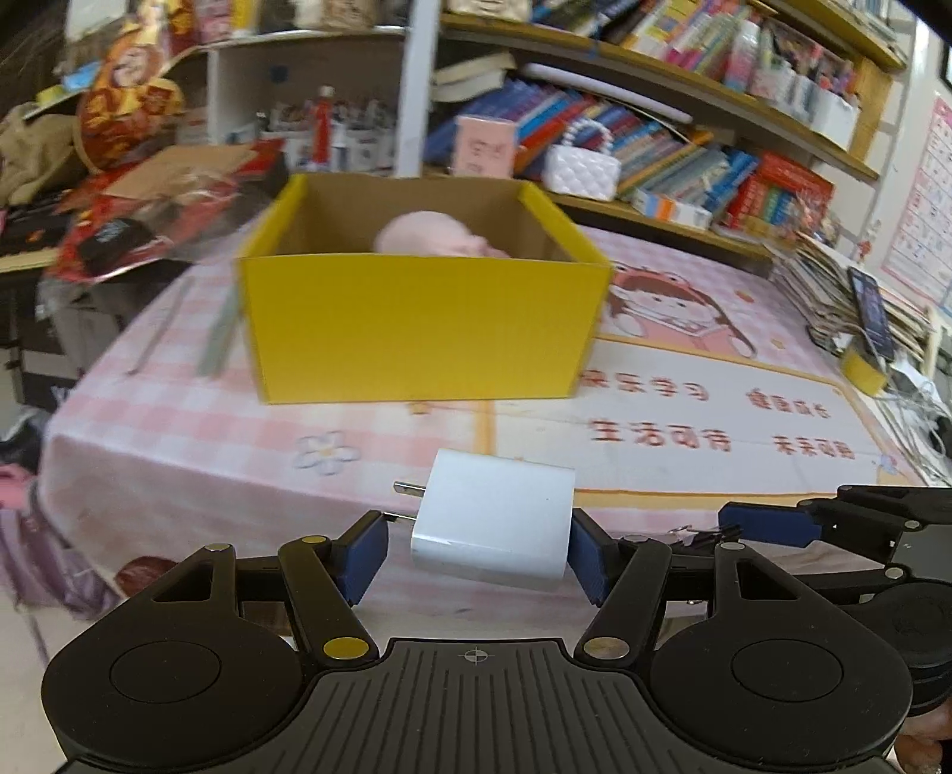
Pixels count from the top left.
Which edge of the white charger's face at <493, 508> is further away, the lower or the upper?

upper

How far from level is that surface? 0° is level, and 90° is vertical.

11°

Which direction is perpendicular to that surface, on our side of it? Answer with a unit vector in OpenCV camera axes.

(-0.01, -0.68, -0.73)

